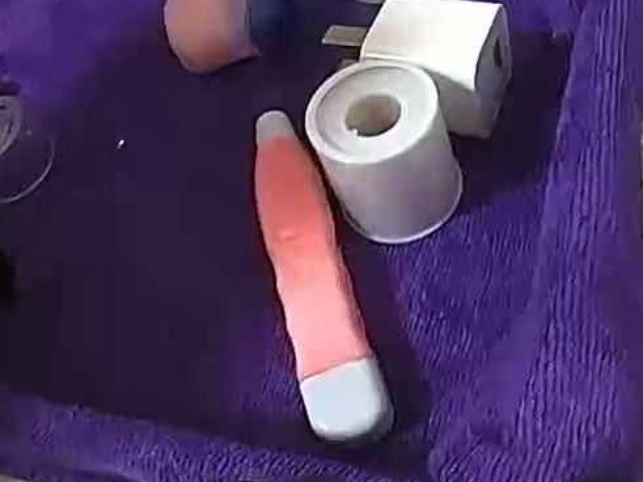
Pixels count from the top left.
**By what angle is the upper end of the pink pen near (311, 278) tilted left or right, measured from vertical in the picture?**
left by 15°

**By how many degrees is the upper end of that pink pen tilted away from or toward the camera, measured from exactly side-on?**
away from the camera by 35°

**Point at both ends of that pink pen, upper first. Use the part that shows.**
(267, 112) and (358, 443)

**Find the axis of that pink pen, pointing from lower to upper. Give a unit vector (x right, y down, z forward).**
(-0.23, -0.78, 0.59)

